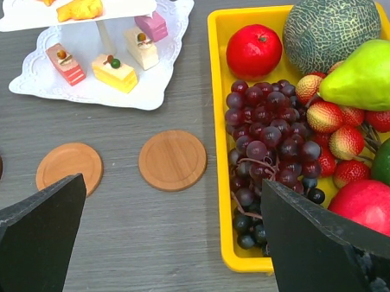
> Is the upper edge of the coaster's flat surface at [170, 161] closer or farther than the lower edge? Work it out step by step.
Normal (right, down, forward): (-0.05, -0.51, -0.86)
Result: Farther
